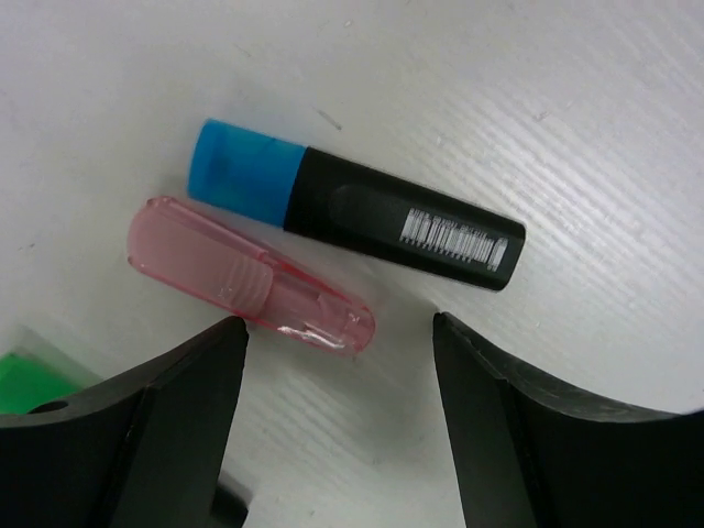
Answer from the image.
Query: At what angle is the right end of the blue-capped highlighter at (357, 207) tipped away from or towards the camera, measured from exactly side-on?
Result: 2 degrees away from the camera
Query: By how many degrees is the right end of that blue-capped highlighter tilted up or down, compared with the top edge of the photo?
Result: 18 degrees down
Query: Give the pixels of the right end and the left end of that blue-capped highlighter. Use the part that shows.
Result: (518, 259) and (193, 155)
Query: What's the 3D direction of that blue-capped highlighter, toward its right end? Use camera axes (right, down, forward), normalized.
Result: (0.95, 0.30, 0.05)
